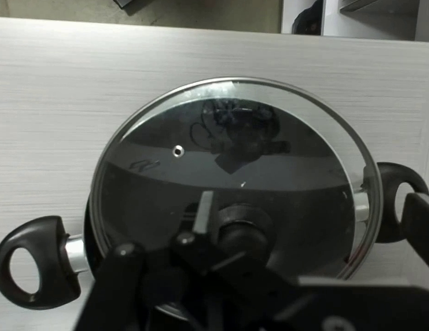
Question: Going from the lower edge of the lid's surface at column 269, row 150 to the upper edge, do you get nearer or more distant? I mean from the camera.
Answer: nearer

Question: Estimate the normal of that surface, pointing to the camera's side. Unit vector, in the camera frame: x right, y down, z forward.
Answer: [-0.02, 0.26, -0.97]

